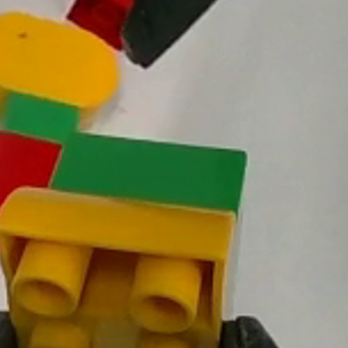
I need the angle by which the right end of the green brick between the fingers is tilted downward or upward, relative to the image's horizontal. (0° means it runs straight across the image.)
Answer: 8 degrees downward.
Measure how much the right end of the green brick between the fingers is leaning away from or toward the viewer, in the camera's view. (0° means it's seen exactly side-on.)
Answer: 6 degrees toward the viewer.
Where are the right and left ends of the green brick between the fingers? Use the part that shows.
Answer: x=242, y=184 and x=54, y=159
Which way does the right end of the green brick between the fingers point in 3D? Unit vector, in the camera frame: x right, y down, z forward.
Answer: x=0.99, y=0.13, z=-0.08
